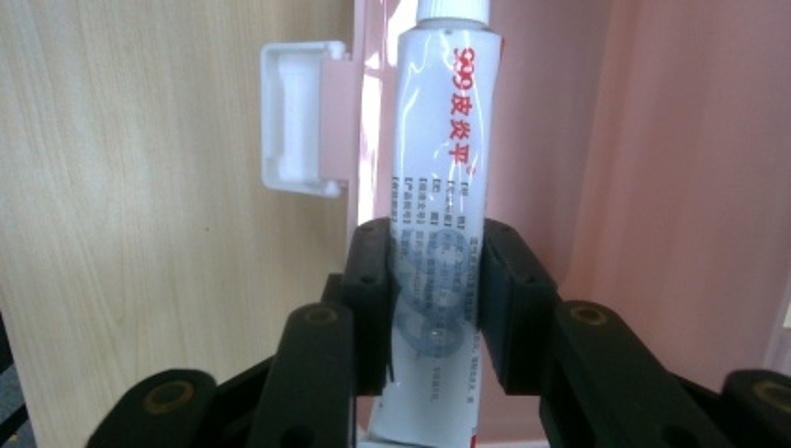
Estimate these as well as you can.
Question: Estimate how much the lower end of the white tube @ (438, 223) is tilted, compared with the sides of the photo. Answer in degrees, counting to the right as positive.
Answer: -1

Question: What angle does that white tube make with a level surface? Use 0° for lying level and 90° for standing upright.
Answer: 1°.

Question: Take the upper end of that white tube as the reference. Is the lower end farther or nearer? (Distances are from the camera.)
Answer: Farther.

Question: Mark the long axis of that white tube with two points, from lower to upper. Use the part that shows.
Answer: (433, 446) and (443, 0)

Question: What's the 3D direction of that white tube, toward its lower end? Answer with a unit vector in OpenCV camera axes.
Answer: (0.01, 0.96, 0.28)

